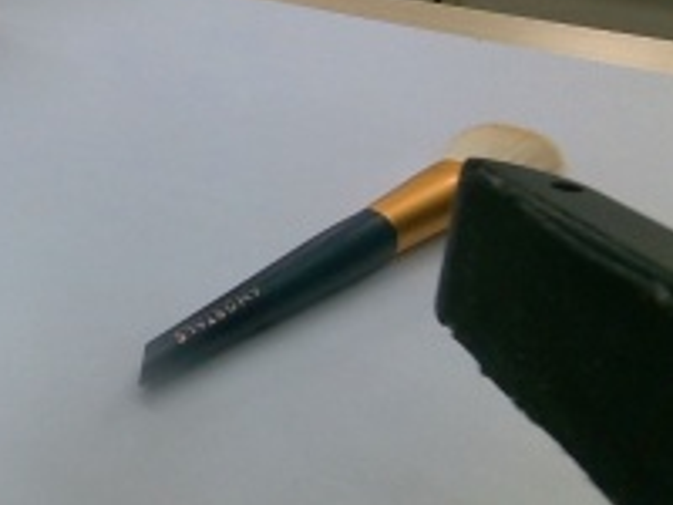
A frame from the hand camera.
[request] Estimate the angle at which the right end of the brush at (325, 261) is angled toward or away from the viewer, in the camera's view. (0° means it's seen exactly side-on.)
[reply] away by 42 deg
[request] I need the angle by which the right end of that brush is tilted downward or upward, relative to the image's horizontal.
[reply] up by 33 deg
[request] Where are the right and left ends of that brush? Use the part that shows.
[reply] (534, 125) and (141, 381)
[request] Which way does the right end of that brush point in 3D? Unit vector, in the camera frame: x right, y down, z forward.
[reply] x=0.63, y=-0.45, z=0.63
